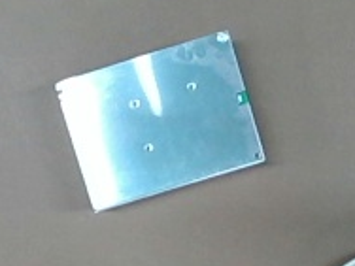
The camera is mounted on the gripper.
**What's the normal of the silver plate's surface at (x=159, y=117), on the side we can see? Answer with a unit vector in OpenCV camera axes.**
x=0.07, y=0.01, z=-1.00

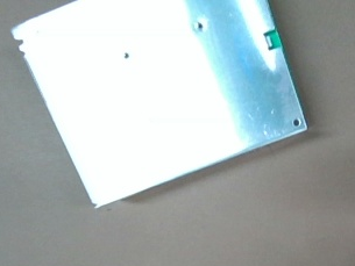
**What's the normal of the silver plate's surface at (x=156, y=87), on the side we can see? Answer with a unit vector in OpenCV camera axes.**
x=-0.22, y=0.02, z=-0.98

